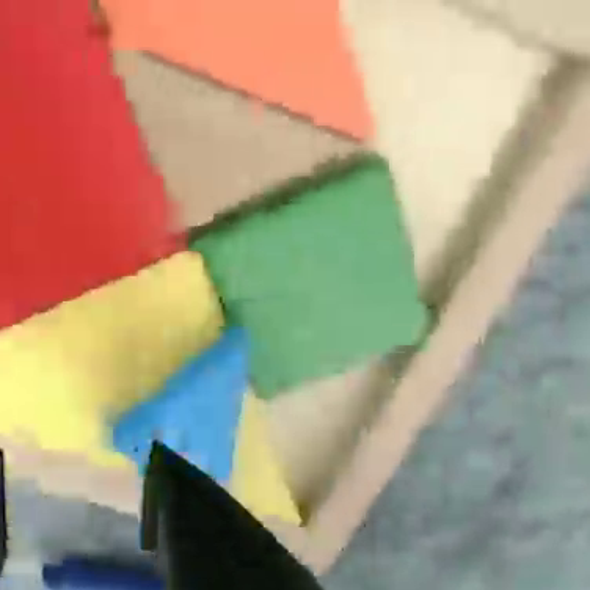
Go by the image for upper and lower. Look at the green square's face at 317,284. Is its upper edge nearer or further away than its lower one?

nearer

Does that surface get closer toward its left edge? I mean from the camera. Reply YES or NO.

YES

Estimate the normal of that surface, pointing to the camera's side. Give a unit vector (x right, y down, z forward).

(0.28, 0.30, -0.91)

